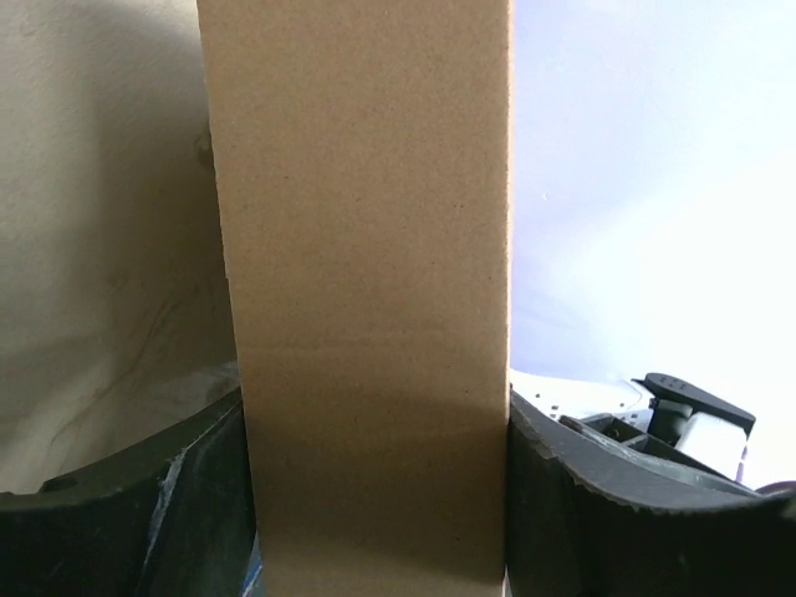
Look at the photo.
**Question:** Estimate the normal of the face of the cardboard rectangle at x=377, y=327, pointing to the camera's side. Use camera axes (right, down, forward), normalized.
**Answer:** (-0.03, 0.17, -0.98)

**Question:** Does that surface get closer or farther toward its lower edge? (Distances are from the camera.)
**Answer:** Farther.

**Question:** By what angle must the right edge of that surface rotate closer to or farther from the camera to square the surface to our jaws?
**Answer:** Turn it 2 deg farther from the camera.

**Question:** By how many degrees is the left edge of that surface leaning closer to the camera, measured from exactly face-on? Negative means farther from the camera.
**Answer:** -4

